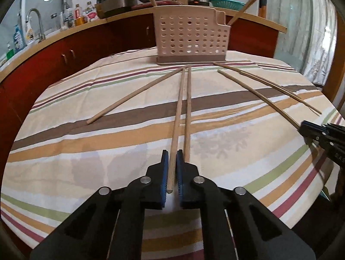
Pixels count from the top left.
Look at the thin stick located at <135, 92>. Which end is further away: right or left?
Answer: The right end.
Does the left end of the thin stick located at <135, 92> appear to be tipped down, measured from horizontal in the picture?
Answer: Yes.
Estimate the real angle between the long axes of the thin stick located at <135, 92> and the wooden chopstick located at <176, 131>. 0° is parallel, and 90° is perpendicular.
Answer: 34°.
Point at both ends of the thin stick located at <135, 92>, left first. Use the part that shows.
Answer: <86, 124> and <187, 66>
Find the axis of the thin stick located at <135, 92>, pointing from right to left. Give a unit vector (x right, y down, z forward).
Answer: (-0.65, 0.58, -0.50)
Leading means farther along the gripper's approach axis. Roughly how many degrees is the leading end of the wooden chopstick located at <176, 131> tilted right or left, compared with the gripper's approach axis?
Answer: 7° right.
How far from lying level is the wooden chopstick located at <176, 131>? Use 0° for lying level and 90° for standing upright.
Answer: 1°.
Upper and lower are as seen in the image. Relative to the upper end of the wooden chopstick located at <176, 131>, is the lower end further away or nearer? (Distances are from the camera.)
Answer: Nearer.
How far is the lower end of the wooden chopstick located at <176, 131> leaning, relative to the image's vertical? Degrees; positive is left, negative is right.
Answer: 7
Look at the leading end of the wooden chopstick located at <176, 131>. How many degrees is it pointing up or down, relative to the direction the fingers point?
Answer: 30° up.
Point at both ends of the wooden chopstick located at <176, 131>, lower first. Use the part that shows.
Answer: <168, 193> and <183, 68>
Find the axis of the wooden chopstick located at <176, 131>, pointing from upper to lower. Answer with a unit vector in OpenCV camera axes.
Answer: (-0.11, 0.75, -0.65)
